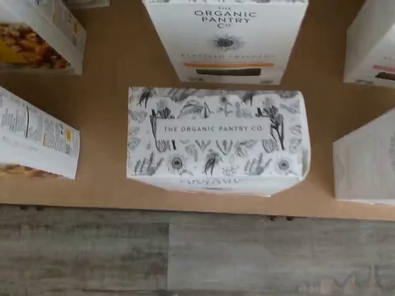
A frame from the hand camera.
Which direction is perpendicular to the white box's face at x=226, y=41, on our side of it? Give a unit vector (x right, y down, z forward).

x=-0.03, y=0.99, z=-0.14

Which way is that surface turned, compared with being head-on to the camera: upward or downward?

downward

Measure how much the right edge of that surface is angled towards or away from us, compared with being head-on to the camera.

2° towards us

